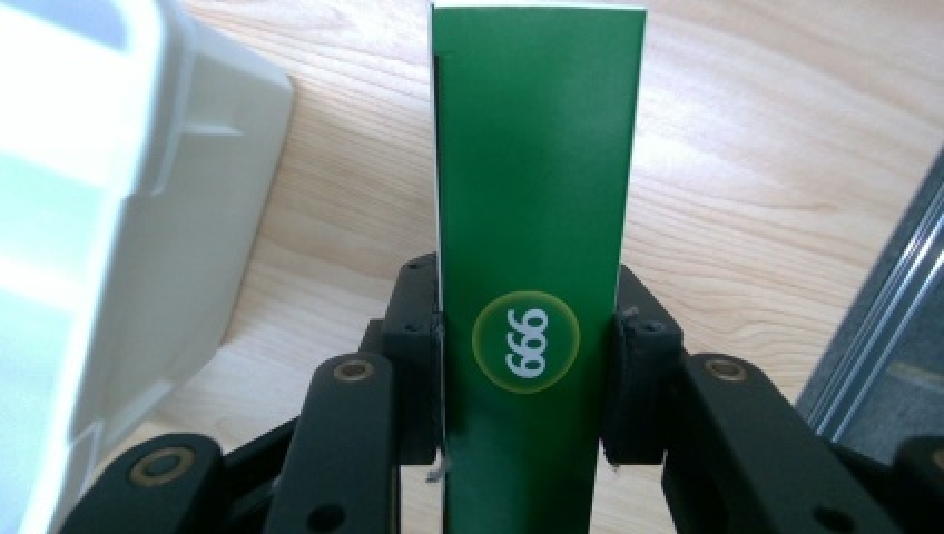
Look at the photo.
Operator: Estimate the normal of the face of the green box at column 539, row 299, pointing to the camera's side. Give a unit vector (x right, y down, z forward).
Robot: x=-0.01, y=0.27, z=-0.96
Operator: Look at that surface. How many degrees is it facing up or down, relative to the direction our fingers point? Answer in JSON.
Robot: {"direction": "up", "degrees": 2}
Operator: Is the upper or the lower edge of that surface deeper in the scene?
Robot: the lower edge
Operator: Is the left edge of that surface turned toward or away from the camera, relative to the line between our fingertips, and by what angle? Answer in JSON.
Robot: {"direction": "away", "degrees": 1}
